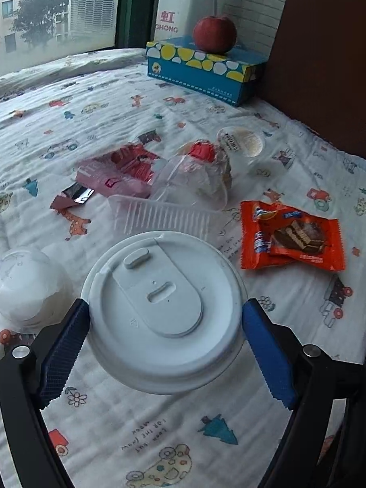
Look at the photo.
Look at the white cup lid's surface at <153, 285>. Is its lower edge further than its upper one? nope
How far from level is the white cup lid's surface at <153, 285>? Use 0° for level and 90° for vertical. 7 deg
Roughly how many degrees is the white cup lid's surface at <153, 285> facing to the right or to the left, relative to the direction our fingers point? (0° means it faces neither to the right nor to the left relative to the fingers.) 0 deg
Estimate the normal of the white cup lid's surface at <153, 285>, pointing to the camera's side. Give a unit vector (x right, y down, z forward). (0.08, -0.48, -0.87)
